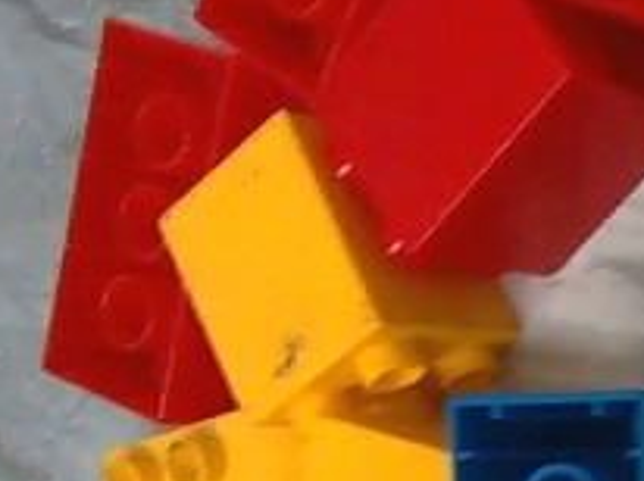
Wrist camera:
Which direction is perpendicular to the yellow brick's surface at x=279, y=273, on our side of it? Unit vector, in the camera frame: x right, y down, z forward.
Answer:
(-0.73, -0.09, -0.68)
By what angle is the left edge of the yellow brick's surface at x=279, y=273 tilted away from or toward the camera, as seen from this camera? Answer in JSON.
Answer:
{"direction": "away", "degrees": 49}
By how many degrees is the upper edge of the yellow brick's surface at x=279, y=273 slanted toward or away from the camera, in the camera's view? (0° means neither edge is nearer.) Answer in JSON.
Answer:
{"direction": "away", "degrees": 5}
